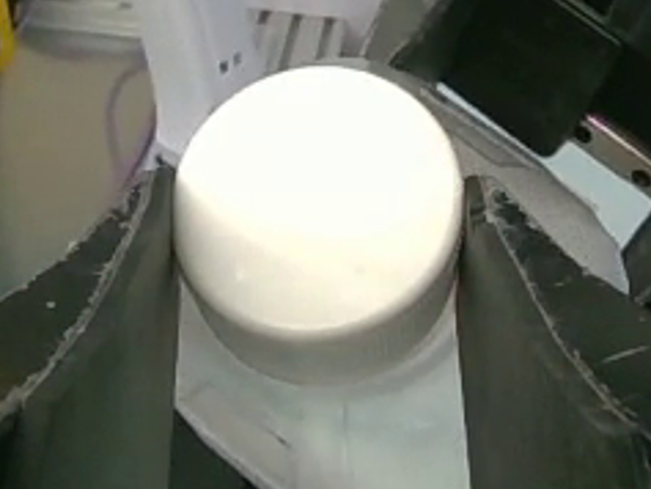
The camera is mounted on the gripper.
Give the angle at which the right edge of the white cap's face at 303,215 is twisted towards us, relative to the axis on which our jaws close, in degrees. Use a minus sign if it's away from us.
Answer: 4
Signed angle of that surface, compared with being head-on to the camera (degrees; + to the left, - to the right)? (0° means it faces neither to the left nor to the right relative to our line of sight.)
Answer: 7
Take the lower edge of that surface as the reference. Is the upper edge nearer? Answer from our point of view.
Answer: No.
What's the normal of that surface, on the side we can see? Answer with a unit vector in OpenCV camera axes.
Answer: (-0.09, -0.46, -0.88)
